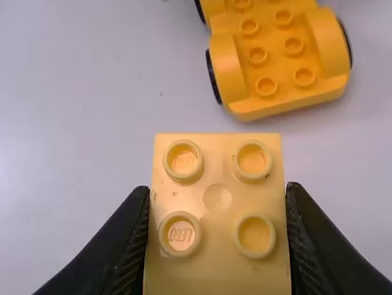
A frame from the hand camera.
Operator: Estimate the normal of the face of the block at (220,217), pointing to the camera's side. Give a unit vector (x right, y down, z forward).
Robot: [-0.12, -0.29, -0.95]
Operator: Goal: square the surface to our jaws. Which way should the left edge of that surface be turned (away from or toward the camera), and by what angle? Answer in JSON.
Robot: {"turn": "toward", "degrees": 3}
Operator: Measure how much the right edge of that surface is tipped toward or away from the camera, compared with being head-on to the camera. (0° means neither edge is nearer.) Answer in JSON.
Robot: {"direction": "toward", "degrees": 3}
